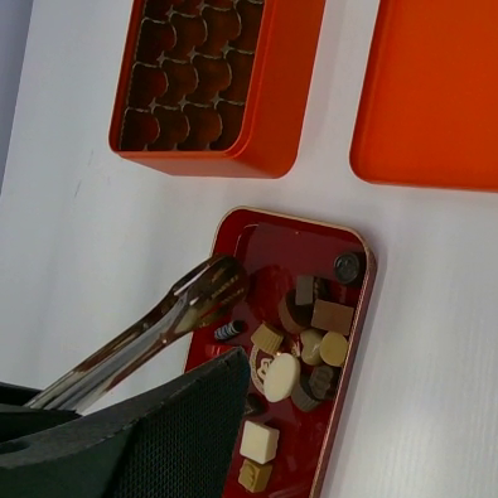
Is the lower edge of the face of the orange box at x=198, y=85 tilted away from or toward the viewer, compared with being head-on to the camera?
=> toward
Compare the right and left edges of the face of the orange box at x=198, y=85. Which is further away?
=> left
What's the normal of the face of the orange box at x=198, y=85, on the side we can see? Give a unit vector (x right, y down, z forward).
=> (-0.71, -0.18, -0.68)
